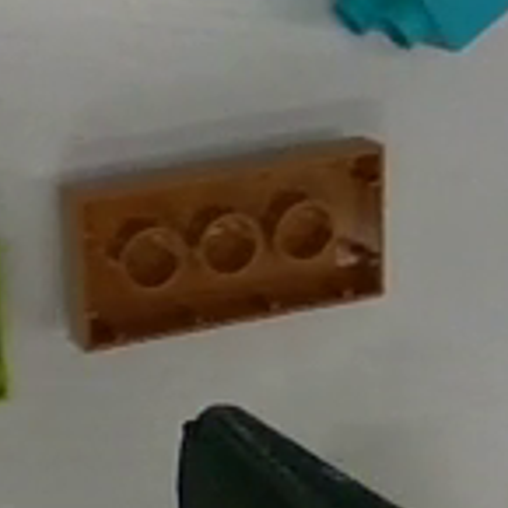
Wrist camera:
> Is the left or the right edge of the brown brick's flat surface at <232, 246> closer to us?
left
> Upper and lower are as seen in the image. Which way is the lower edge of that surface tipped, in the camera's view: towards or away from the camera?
away
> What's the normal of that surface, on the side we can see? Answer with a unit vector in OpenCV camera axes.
[0.42, 0.27, -0.87]
